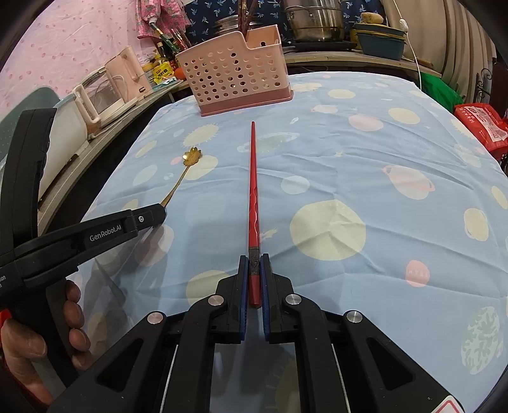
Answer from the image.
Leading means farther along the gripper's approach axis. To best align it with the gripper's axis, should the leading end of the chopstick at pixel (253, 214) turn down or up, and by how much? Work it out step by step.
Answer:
Ends: upper (252, 121); lower (255, 308)
Axis, lower to upper (right, down, forward): [-0.01, -0.73, 0.68]
Fingers: [0.00, -0.22, 0.98]
Result: Turn it down by 34°.
